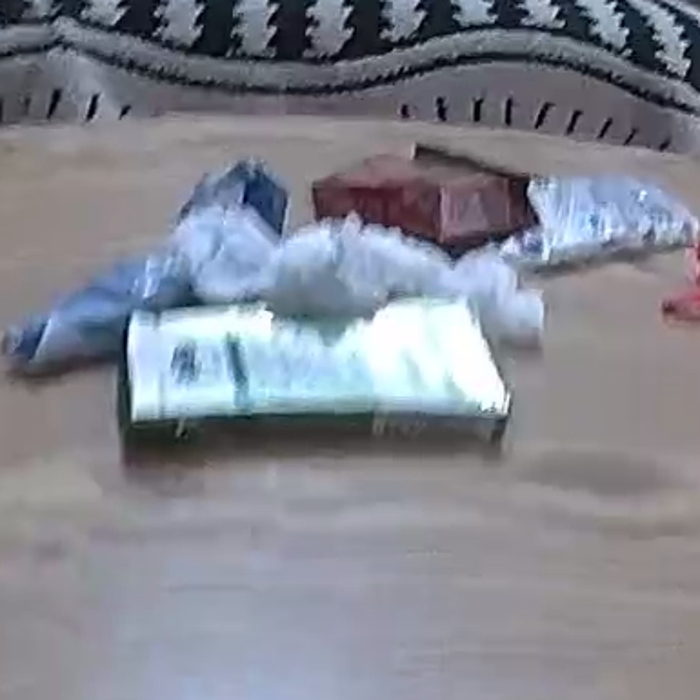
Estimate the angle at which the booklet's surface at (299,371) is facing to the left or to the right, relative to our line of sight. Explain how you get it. Normal (right, down, forward): (0.11, -0.86, -0.50)
Result: 8° to the right.
